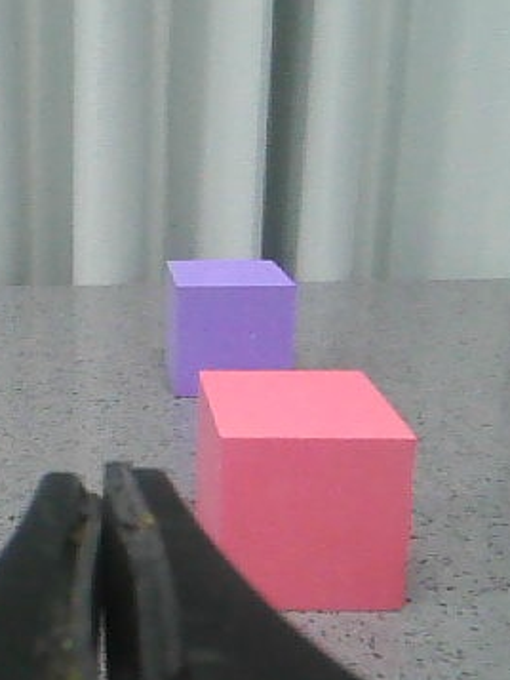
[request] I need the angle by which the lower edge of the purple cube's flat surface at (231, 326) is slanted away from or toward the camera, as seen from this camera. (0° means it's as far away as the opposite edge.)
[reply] away by 20°
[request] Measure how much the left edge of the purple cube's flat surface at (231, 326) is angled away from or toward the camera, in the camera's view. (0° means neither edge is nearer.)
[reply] toward by 10°
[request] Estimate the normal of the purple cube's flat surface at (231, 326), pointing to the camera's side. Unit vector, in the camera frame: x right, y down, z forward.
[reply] [0.19, 0.35, -0.92]
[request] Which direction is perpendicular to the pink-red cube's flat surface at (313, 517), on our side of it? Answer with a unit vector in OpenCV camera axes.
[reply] [0.13, 0.33, -0.93]
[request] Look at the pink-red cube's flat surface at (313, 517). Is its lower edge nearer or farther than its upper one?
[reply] farther
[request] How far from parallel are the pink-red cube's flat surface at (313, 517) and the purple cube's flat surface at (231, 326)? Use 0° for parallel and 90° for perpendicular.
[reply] 3°
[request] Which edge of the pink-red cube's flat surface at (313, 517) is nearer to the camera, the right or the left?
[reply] left
